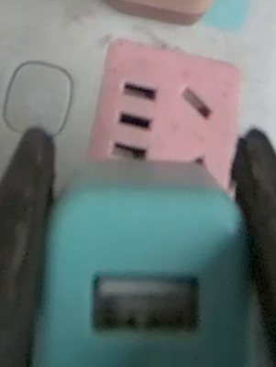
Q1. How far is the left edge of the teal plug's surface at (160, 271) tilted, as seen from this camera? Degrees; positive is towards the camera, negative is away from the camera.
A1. 4

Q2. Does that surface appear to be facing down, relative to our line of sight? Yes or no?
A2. Yes.

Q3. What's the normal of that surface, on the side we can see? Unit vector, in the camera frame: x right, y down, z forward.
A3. x=0.03, y=0.24, z=-0.97

